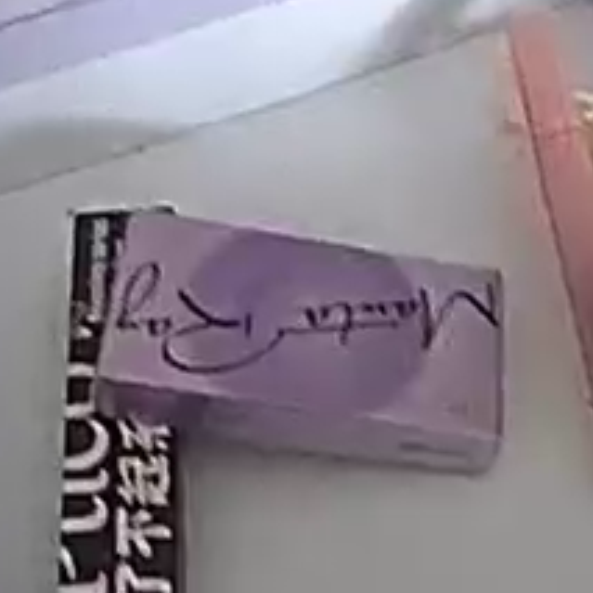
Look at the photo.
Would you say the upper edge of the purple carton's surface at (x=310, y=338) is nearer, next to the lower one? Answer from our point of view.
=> no
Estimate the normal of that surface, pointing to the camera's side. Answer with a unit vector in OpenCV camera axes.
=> (0.15, -0.58, -0.80)
